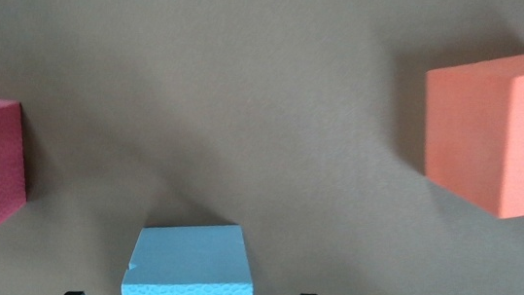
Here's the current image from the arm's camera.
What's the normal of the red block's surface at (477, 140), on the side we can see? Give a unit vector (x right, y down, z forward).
x=-0.98, y=0.14, z=-0.12

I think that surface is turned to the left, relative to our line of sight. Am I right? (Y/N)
Y

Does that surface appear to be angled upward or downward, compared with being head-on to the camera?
down

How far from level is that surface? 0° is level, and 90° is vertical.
89°

